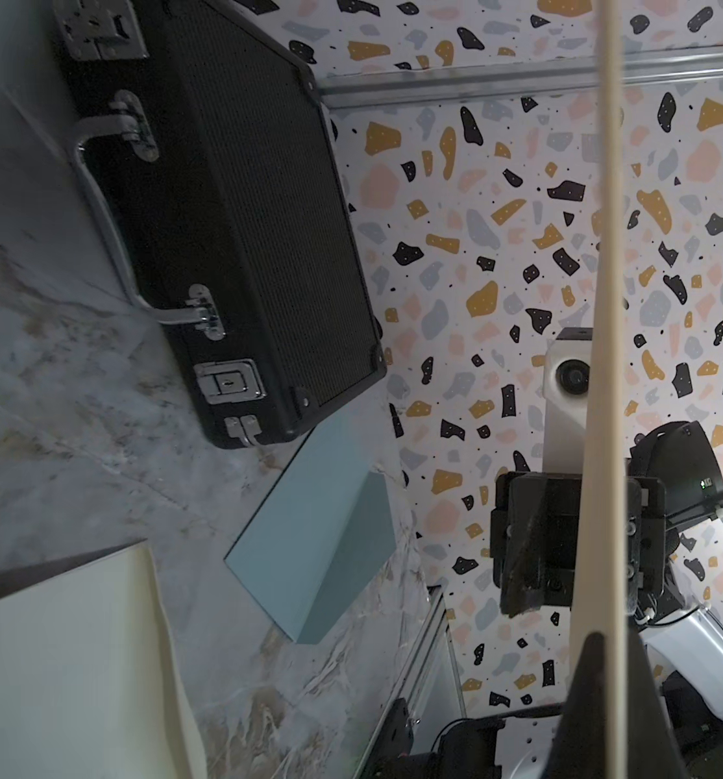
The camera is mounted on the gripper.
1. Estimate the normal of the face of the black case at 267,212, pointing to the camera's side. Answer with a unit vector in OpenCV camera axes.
(0.90, -0.13, -0.42)
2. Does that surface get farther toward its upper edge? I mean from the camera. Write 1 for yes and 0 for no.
1
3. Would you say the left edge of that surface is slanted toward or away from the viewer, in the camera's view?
Toward.
